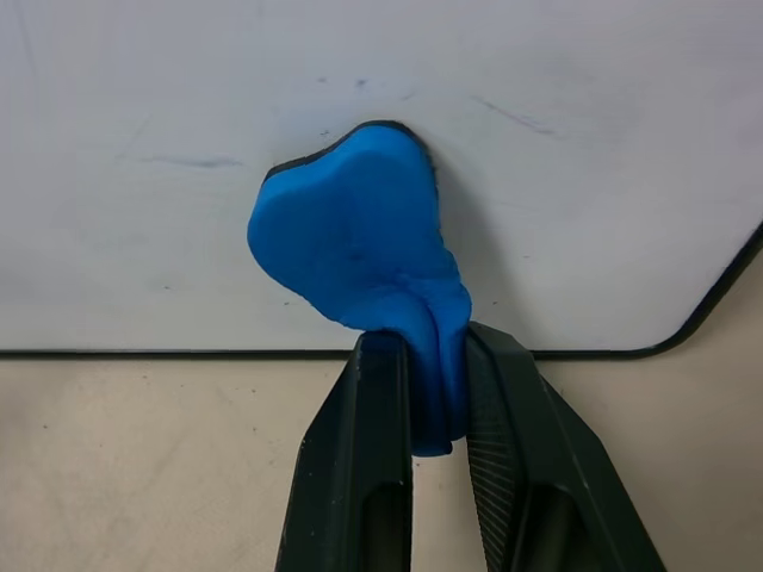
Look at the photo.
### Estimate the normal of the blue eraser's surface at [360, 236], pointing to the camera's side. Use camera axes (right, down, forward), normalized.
[0.06, 0.48, -0.87]

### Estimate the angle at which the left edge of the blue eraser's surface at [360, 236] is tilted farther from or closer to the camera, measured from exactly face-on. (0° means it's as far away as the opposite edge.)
Closer to the camera by 2 degrees.

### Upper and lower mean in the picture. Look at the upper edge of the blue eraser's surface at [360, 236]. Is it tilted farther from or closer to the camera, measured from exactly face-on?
Closer to the camera.

